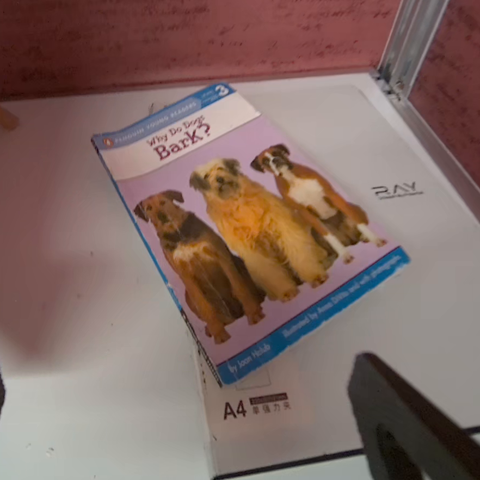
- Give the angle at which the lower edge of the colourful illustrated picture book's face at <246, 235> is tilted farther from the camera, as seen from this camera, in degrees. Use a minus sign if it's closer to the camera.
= -33
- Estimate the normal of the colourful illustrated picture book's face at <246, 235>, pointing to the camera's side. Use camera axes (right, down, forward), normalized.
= x=0.04, y=-0.54, z=-0.84
